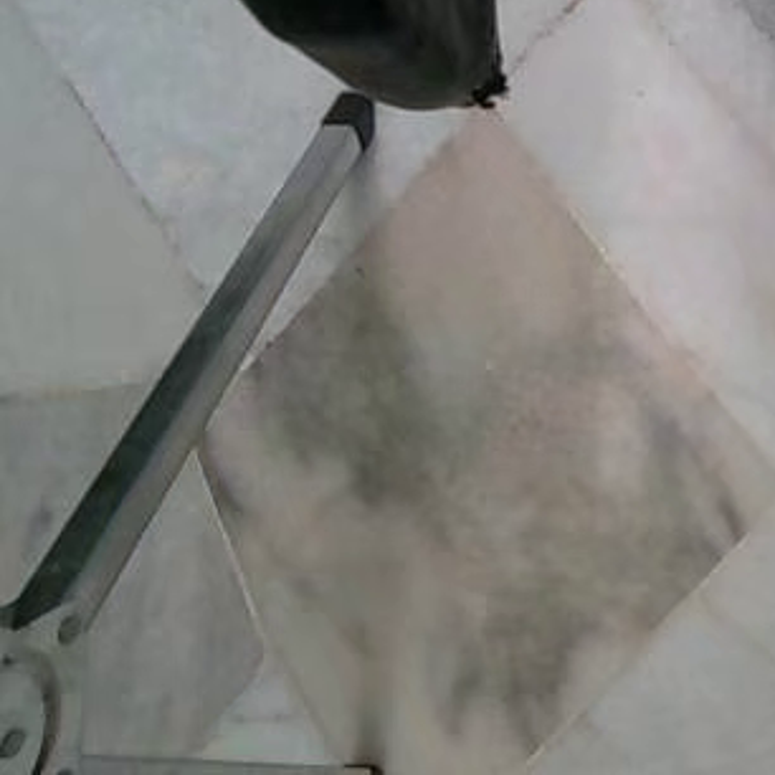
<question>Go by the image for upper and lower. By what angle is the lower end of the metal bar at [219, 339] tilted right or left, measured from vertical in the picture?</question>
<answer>31 deg left</answer>
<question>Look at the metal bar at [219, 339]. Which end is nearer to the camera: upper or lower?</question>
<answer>The lower end</answer>
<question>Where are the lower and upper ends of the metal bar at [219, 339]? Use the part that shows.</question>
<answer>[40, 633] and [364, 98]</answer>
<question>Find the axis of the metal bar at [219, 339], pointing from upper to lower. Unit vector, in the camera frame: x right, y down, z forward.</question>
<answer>(-0.24, 0.71, -0.66)</answer>
